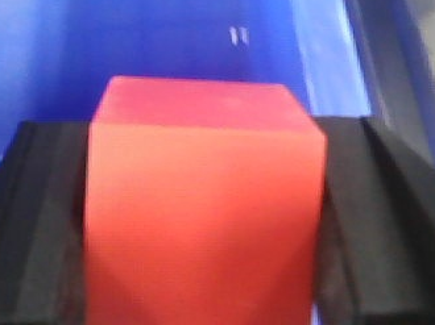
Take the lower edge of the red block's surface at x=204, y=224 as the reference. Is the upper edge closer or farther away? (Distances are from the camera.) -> Closer.
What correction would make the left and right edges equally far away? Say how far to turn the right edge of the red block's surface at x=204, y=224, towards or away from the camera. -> Turn it 5° towards the camera.
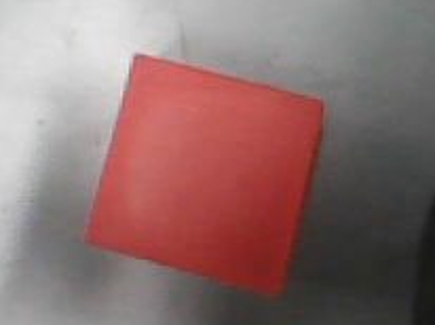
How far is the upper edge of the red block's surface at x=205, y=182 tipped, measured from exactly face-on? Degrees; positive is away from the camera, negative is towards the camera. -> -4
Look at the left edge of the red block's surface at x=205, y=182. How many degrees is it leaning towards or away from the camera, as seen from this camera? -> 2° towards.
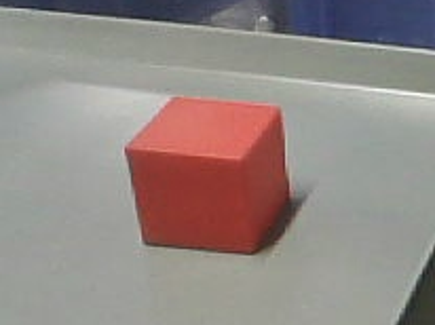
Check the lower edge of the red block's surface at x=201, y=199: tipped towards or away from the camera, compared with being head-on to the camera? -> Away.
